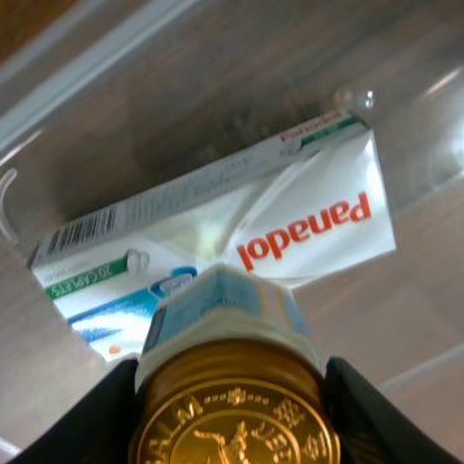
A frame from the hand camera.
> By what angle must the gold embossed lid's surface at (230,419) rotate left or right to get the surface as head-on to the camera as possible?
Turn it 1 deg left
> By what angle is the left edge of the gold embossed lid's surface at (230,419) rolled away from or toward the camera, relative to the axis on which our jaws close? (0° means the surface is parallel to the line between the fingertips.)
1 deg toward
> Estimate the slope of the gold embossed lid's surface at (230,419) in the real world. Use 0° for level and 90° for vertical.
30 deg
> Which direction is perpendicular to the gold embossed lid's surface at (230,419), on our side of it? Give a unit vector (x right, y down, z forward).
(0.01, 0.01, -1.00)
